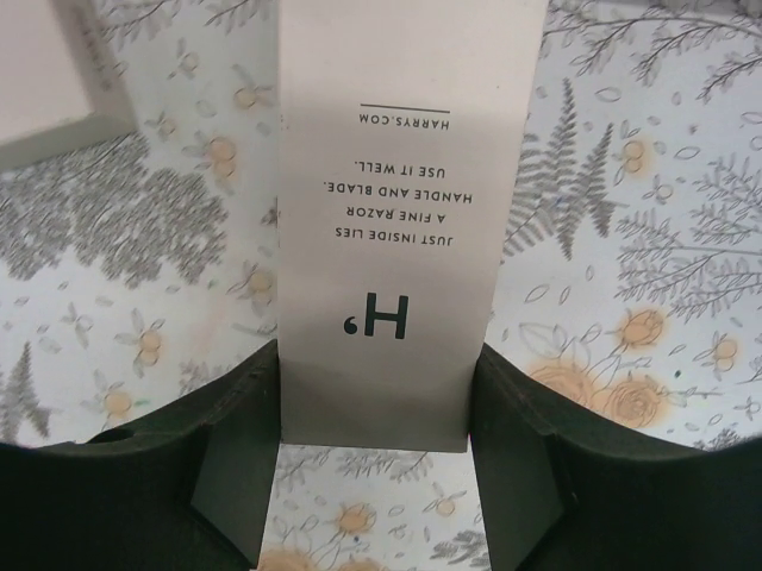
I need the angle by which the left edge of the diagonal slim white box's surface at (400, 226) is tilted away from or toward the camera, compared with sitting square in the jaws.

Away from the camera by 1°

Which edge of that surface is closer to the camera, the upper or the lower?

The upper edge

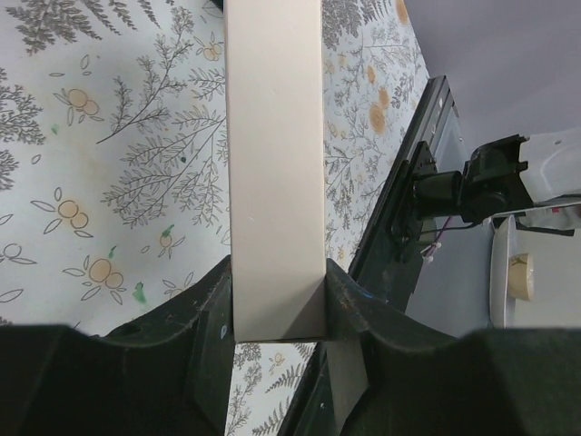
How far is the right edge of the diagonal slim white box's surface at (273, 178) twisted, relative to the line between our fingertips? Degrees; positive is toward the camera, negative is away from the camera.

-5

